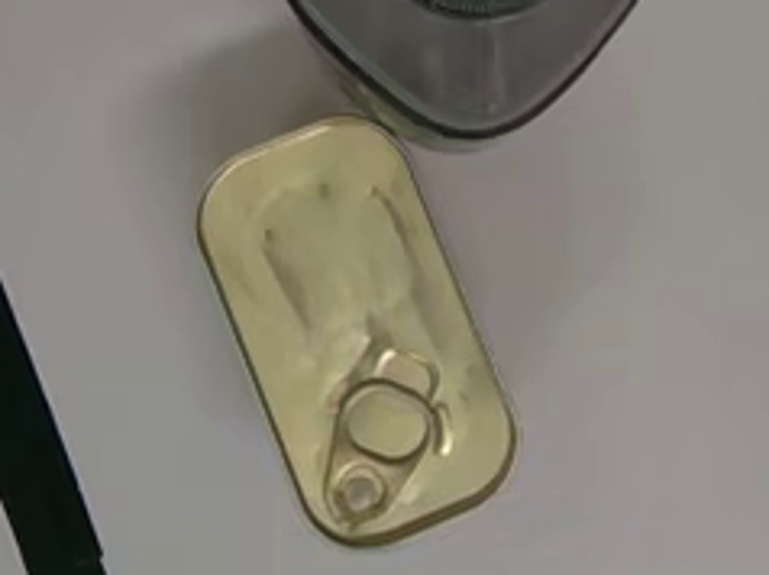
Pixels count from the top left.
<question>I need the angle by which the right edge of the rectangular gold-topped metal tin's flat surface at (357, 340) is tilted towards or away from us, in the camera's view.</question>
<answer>3 degrees towards us</answer>
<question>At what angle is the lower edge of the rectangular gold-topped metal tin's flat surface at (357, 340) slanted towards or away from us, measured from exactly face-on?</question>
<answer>7 degrees away from us</answer>
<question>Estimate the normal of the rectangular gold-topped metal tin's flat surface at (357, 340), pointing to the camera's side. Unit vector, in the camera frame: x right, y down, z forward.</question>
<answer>x=-0.04, y=0.09, z=-1.00</answer>
